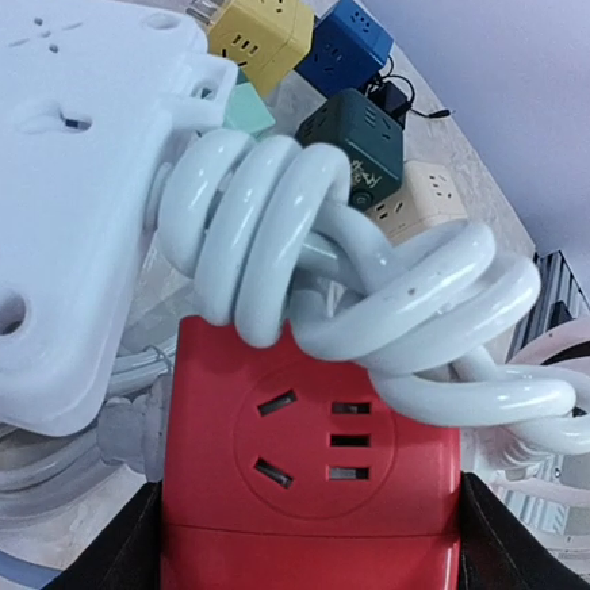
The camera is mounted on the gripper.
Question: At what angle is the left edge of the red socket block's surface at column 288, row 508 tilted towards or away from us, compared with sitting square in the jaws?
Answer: 1° away from us

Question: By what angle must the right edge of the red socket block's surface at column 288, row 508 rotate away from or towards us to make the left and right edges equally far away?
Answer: turn it 3° away from us

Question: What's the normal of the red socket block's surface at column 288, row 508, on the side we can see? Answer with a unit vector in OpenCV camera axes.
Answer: x=-0.05, y=-0.32, z=-0.94

